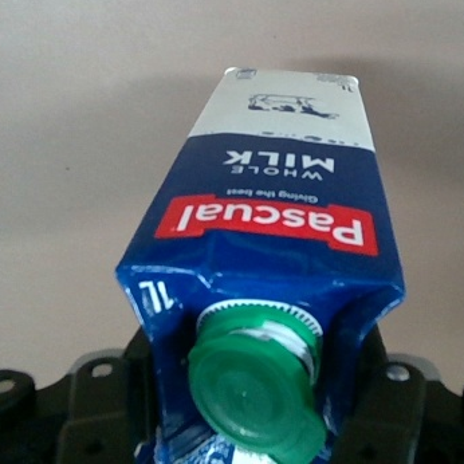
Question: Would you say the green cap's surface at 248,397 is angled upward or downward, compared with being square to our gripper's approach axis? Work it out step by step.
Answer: Normal (right, down, forward): x=-0.33, y=0.39, z=-0.86
Fingers: x=0.12, y=-0.24, z=0.96
Result: down

